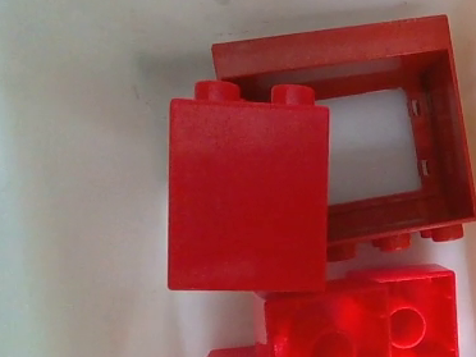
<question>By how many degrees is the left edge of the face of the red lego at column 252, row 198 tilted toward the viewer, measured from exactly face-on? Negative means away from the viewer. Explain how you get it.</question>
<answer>Normal (right, down, forward): x=-0.14, y=-0.04, z=-0.99
Result: -6</answer>
